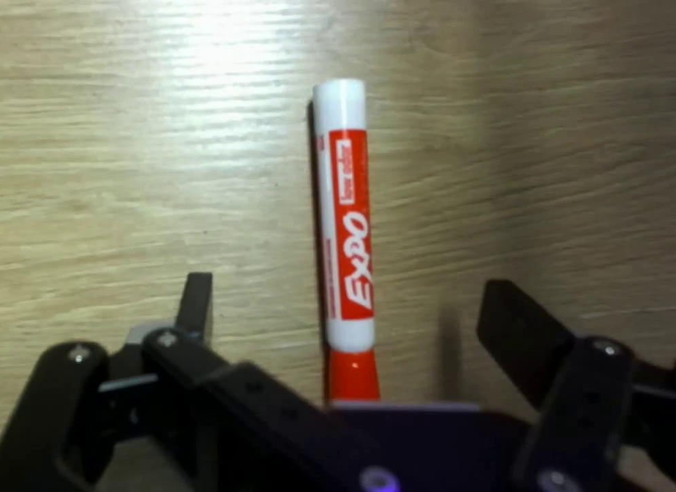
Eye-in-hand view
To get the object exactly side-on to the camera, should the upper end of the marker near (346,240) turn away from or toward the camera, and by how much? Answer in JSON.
{"turn": "away", "degrees": 2}

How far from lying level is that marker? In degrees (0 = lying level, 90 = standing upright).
1 degree

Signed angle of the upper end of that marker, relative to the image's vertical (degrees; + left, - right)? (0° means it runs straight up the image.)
2

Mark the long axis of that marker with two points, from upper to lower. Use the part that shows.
(339,79) and (353,400)

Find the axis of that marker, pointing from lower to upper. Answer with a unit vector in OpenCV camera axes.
[-0.04, -1.00, -0.04]

